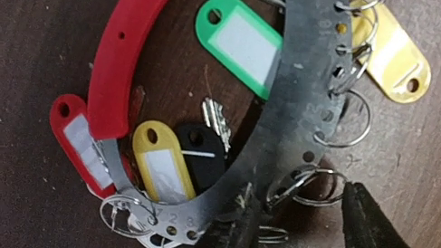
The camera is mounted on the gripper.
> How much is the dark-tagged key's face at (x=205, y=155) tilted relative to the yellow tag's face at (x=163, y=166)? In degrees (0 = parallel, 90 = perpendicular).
5°
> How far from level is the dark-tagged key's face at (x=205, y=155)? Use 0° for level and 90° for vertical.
5°
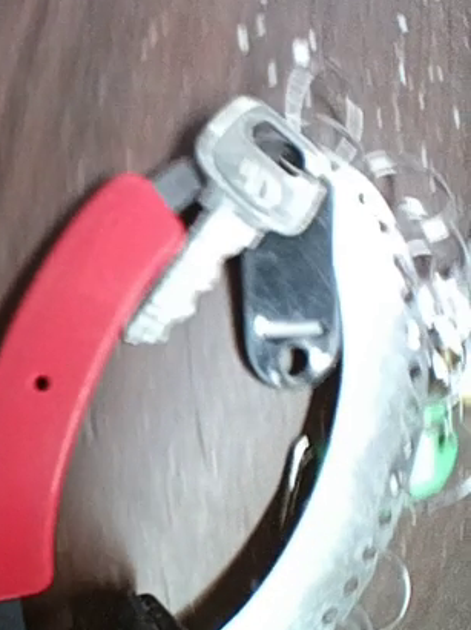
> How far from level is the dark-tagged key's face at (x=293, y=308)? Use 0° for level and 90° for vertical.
5°
